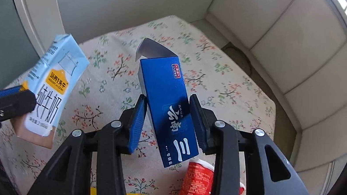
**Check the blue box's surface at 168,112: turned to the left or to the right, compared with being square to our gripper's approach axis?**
Right.

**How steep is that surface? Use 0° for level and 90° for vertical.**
16°.

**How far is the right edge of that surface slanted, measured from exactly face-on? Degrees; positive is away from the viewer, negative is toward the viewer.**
16

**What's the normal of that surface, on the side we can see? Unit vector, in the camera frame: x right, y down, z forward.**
x=0.31, y=-0.06, z=-0.95

